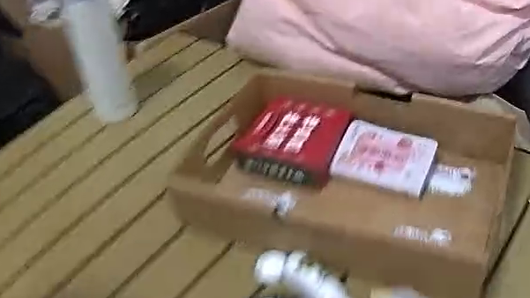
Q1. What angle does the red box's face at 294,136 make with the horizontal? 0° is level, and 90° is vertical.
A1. 2 degrees

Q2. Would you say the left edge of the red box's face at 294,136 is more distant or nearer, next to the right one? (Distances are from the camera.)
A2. more distant

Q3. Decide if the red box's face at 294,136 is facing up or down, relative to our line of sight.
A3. up

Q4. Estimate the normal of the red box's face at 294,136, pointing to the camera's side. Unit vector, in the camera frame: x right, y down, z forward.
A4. x=-0.14, y=-0.75, z=-0.65

